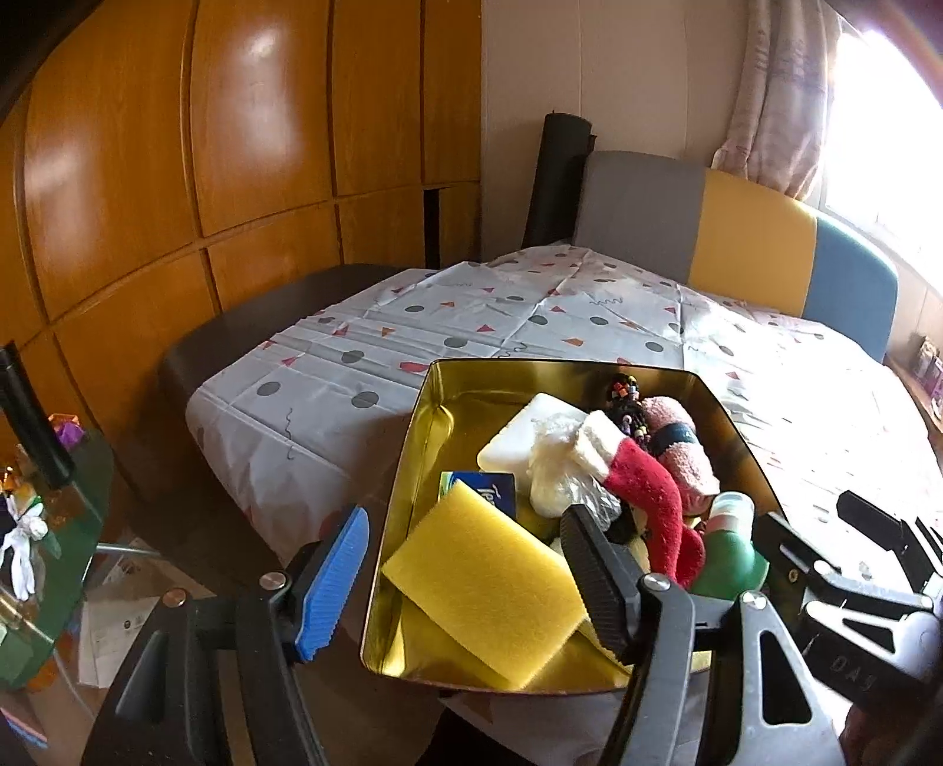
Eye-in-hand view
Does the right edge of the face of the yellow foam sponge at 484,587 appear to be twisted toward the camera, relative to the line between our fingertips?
Yes
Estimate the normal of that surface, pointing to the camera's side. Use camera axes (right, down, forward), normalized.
[-0.17, -0.51, -0.84]
